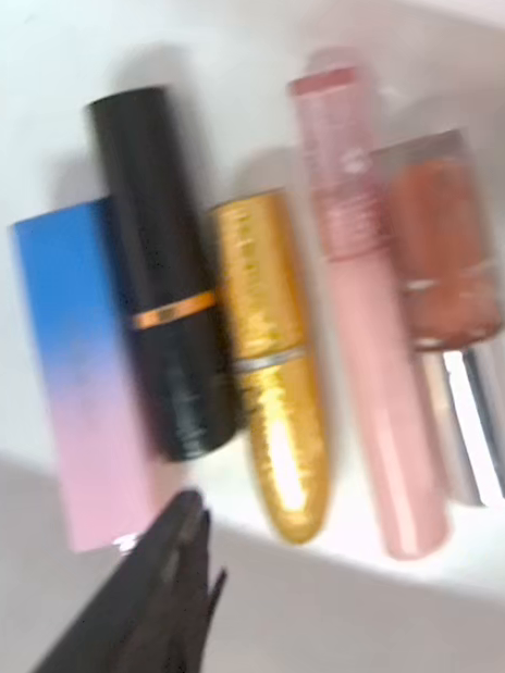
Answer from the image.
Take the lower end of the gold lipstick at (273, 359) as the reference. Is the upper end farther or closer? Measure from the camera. Closer.
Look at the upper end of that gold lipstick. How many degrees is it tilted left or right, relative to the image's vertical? Left by 9 degrees.
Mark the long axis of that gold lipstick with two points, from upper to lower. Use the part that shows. (246, 197) and (303, 543)
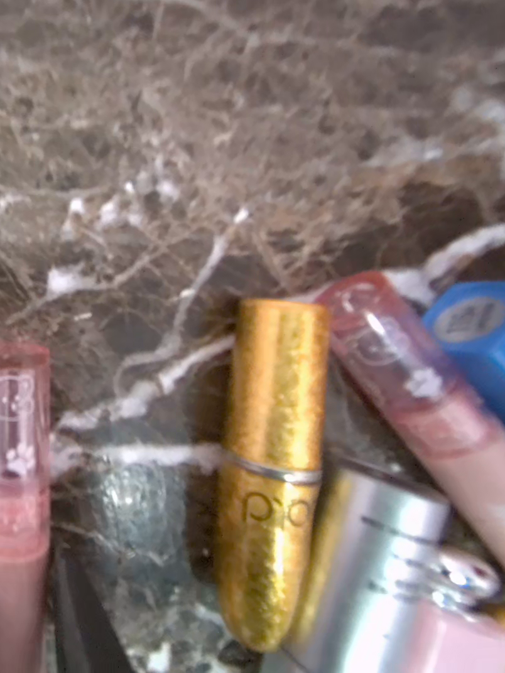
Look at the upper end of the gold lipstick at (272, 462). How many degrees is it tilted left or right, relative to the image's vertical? Right by 6 degrees.
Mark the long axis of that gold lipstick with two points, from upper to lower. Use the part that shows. (287, 301) and (254, 649)
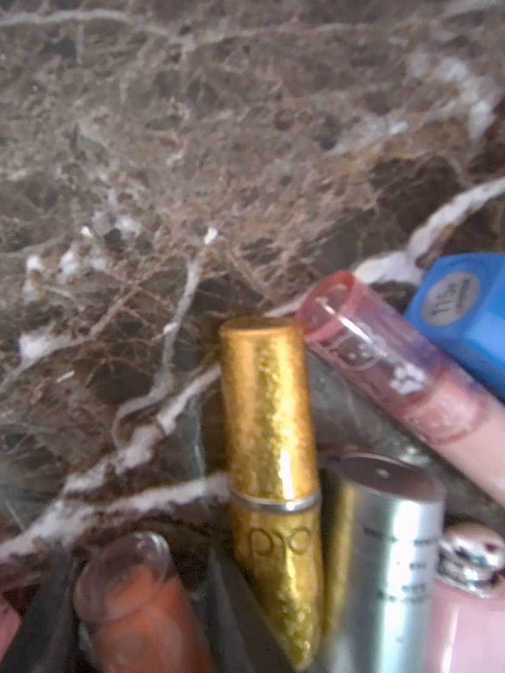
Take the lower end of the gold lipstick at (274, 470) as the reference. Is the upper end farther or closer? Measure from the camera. Closer.
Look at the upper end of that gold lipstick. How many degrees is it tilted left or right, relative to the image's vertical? Left by 5 degrees.
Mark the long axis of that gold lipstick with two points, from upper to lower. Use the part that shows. (262, 316) and (290, 669)
